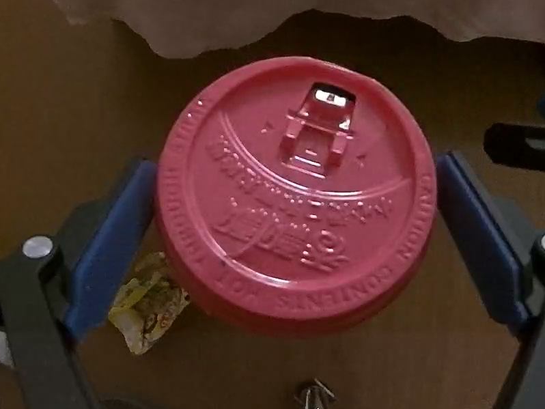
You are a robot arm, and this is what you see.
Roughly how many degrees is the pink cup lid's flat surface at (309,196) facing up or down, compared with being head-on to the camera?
up by 20 degrees
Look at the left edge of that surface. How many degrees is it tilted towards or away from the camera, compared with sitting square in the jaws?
towards by 5 degrees
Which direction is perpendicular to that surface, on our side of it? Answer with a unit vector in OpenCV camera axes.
(0.05, -0.33, -0.94)
